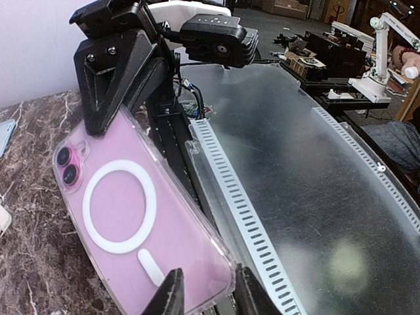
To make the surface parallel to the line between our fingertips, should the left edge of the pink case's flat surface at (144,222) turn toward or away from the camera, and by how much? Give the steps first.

Normal (right, down, forward): (-0.23, -0.30, -0.92)
Line between the fingertips: (1.00, -0.02, 0.01)
Result: turn it 13° toward the camera

